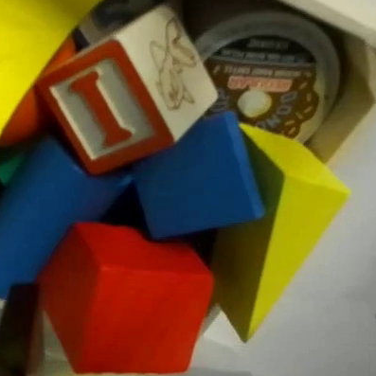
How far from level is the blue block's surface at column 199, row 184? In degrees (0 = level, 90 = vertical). 44°
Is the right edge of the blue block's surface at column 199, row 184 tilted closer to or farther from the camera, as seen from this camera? Closer to the camera
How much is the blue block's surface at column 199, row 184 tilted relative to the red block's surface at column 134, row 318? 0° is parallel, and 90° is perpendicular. 58°
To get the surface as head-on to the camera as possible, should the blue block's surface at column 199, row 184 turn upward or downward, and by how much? Turn it 15° upward
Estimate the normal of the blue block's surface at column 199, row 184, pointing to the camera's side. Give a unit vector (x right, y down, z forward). (-0.50, 0.24, -0.83)
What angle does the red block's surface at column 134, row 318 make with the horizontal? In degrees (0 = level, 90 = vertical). 23°
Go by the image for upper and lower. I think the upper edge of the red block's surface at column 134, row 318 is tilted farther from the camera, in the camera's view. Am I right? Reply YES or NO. NO
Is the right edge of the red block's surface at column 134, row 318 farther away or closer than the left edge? Farther away
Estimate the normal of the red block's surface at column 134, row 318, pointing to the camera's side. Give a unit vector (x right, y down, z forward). (0.47, 0.33, -0.82)
